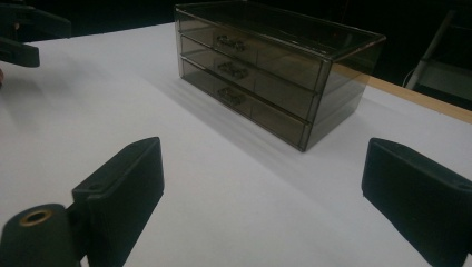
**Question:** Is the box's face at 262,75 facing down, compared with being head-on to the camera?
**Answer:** Yes

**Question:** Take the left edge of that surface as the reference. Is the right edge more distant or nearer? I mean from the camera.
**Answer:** Nearer

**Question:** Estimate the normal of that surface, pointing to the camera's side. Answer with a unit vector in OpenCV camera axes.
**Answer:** [-0.72, 0.38, -0.58]

